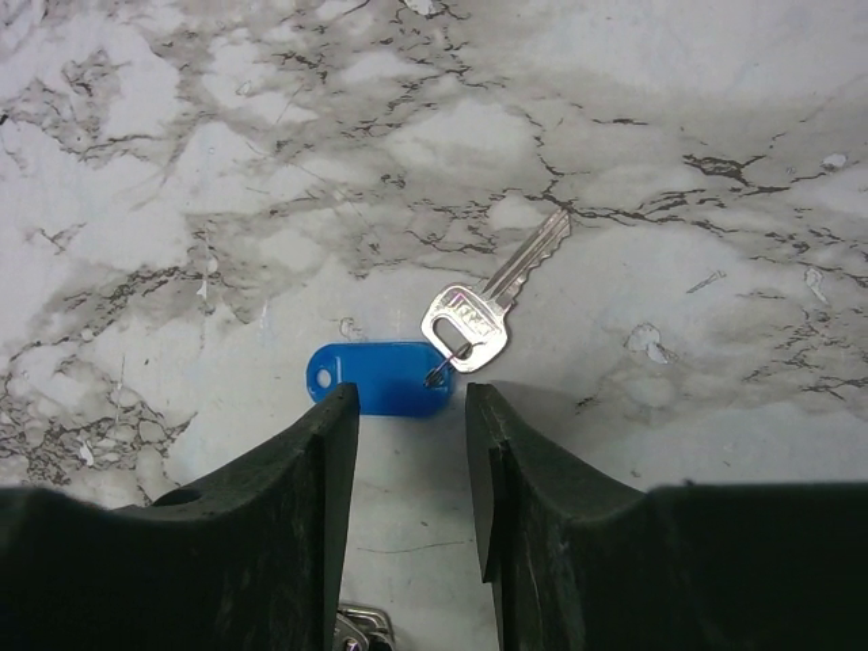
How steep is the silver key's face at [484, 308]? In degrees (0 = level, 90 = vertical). 1°
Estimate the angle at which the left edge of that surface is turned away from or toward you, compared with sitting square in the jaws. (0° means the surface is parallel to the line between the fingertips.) away from me by 21°
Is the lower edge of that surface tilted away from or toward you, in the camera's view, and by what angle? toward me by 2°
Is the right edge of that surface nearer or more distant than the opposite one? nearer
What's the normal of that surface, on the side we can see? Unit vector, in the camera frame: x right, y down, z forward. x=-0.34, y=-0.01, z=-0.94
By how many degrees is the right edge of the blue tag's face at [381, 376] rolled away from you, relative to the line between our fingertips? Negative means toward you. -23
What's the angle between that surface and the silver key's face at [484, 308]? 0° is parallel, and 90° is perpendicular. 4°
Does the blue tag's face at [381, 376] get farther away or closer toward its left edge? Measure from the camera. farther away
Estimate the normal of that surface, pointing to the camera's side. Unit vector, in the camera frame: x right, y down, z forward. x=-0.37, y=0.05, z=-0.93
